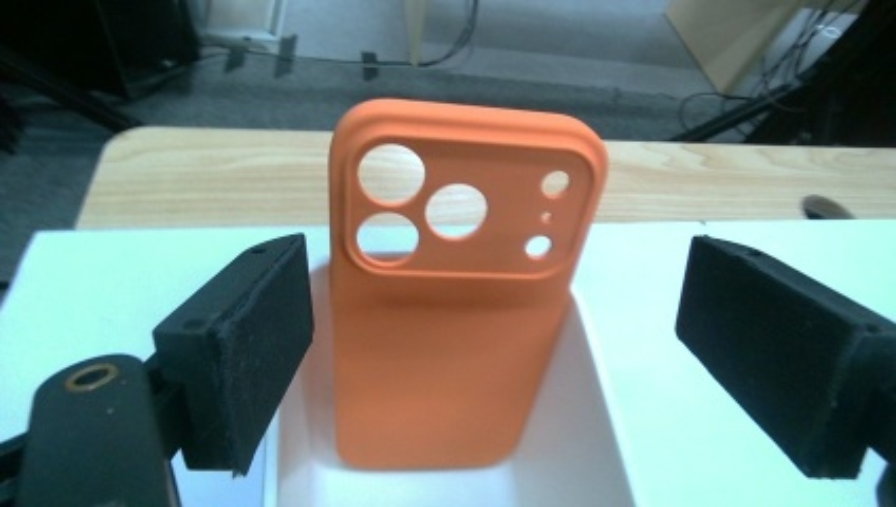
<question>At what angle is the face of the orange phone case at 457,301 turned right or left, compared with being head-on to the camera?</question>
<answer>7° right.</answer>
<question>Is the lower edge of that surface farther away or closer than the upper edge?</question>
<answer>Farther away.</answer>
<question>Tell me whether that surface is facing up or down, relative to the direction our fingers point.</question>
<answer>Down.</answer>
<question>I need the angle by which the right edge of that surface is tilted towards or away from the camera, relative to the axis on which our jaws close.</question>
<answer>4° away.</answer>
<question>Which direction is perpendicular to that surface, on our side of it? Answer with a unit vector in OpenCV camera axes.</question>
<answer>(0.07, 0.57, -0.82)</answer>
